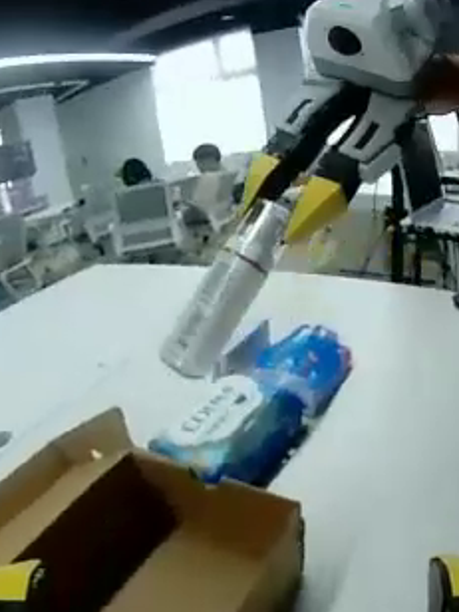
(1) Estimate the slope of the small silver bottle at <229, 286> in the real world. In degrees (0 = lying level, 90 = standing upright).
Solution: 47°
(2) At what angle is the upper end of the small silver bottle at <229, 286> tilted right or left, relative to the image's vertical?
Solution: 30° right
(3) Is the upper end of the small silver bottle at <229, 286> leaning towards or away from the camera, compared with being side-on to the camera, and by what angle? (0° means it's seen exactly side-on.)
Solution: 2° away
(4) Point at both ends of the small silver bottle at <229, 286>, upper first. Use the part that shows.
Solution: <280, 202> and <180, 372>
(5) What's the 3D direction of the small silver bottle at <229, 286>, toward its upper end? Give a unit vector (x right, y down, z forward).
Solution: [0.50, -0.86, -0.01]
